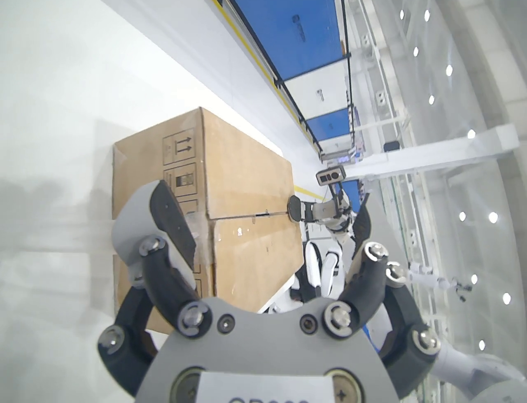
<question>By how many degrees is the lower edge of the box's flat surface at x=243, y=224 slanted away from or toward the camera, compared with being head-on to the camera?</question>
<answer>7 degrees toward</answer>
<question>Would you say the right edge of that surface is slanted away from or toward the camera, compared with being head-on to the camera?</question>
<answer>away</answer>
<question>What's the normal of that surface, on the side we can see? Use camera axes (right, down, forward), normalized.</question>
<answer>(0.89, -0.12, -0.43)</answer>
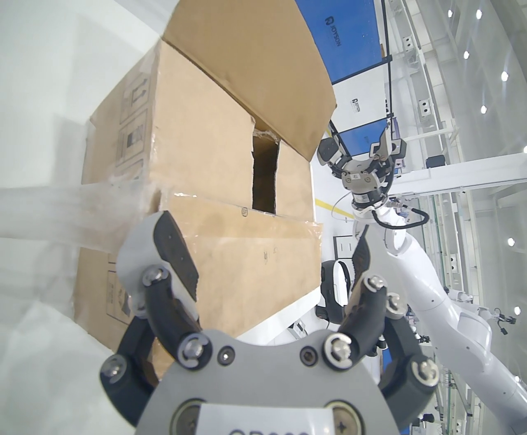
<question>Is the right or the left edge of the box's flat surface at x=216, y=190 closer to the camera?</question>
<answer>left</answer>
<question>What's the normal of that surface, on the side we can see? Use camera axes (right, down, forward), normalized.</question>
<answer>(0.83, -0.11, -0.55)</answer>
